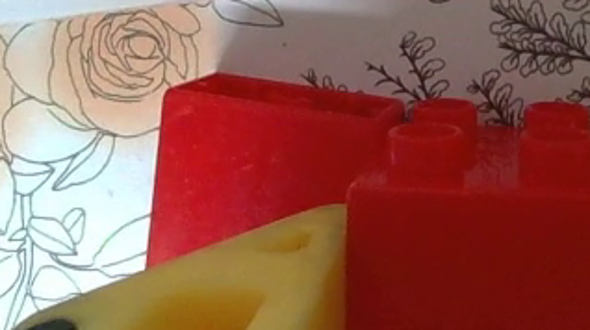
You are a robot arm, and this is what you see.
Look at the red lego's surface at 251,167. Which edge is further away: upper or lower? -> The lower edge.
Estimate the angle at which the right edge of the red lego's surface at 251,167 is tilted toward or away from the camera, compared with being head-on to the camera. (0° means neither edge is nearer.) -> 25 degrees toward the camera.
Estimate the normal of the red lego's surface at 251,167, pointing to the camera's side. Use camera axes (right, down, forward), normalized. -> [-0.36, 0.20, -0.91]
